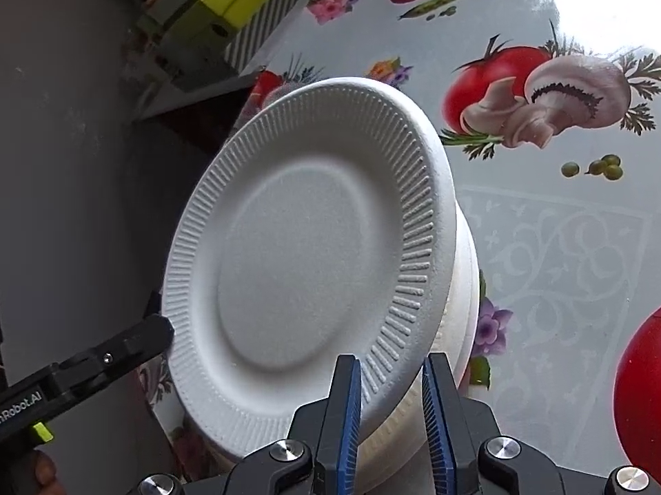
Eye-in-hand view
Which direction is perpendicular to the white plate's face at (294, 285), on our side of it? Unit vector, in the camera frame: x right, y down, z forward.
x=-0.64, y=-0.28, z=-0.71
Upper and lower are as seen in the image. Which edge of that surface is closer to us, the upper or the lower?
lower
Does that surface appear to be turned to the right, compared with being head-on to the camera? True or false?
false
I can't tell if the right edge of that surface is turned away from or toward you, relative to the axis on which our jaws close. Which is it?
toward
